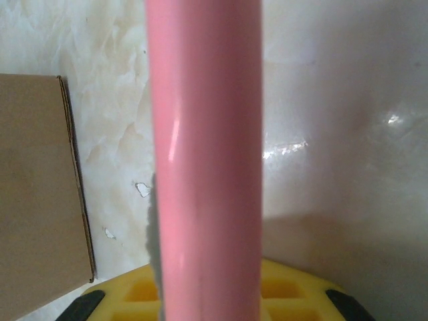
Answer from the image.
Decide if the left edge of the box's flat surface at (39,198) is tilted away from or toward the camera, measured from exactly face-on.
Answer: toward
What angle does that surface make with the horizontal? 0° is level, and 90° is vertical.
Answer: 84 deg
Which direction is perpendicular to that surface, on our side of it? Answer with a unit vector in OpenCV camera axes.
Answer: x=0.83, y=0.04, z=-0.56
